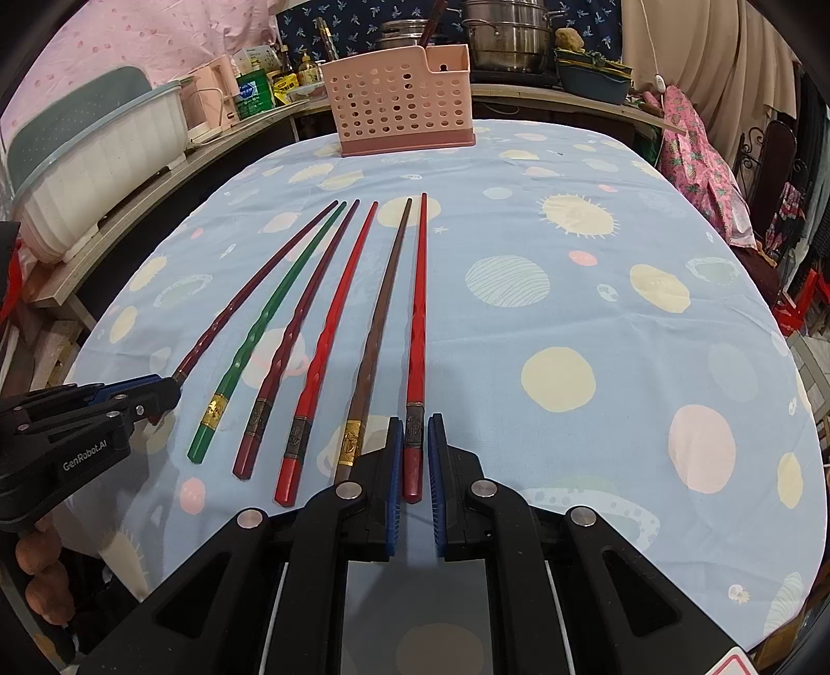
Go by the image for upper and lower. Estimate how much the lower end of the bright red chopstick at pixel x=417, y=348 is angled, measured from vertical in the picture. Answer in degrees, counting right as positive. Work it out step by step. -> Ends: lower x=411, y=503; upper x=424, y=193
Result: -2
